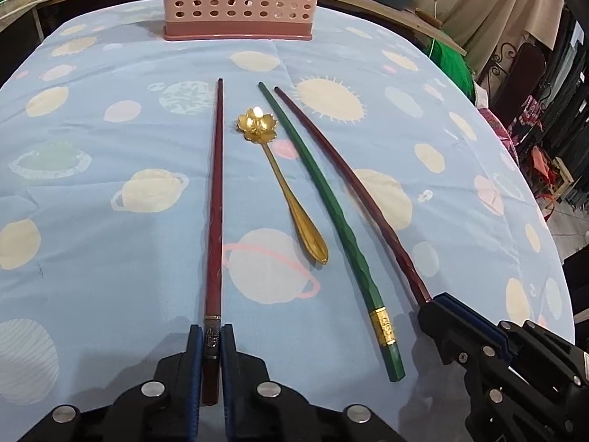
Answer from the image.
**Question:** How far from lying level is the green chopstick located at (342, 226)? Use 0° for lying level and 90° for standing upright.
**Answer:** 0°.

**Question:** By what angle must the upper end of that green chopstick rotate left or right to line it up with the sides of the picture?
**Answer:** Turn it right by 25°.

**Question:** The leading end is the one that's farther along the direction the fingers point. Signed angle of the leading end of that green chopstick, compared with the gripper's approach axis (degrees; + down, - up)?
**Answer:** -49

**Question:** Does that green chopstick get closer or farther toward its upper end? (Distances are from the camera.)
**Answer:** Farther.

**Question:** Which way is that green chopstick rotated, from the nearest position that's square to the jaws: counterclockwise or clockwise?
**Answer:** Counterclockwise.

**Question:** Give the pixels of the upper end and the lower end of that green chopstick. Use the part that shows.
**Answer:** (259, 82) and (398, 381)

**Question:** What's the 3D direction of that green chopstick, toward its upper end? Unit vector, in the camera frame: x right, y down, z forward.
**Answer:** x=-0.35, y=-0.83, z=0.44

